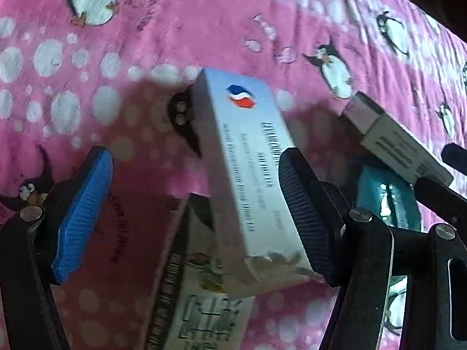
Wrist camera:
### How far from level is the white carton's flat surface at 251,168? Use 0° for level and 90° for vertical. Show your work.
Normal (right, down, forward): [0.43, -0.47, -0.78]
Up: [0.41, -0.01, -0.91]
Result: 27 degrees

